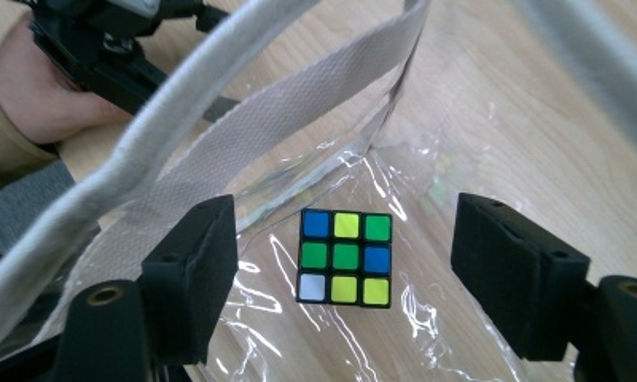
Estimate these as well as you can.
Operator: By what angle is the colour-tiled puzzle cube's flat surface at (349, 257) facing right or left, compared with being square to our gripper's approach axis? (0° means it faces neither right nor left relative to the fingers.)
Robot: Left by 4°.
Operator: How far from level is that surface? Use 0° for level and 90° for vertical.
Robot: 1°.
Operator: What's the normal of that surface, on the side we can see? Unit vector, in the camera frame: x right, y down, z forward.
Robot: [-0.04, -0.18, -0.98]
